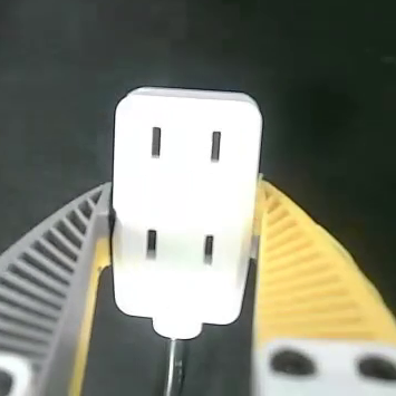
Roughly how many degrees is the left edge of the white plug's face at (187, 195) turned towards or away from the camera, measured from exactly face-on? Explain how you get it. Normal (right, down, forward): (-0.02, 0.29, -0.96)
Result: Away from the camera by 2°.
